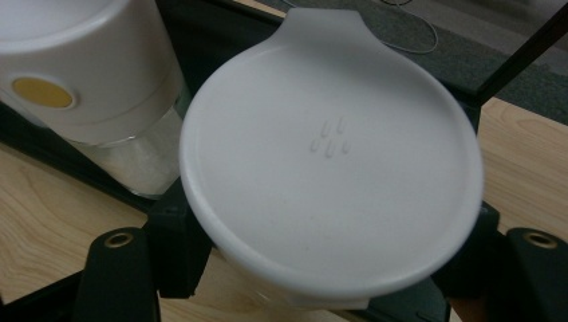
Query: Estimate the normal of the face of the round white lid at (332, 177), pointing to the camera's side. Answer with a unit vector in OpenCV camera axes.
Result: (0.03, -0.42, -0.91)
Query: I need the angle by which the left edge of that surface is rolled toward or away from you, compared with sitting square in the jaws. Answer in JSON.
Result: {"direction": "toward", "degrees": 1}
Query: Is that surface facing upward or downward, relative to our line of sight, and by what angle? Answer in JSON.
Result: {"direction": "up", "degrees": 22}
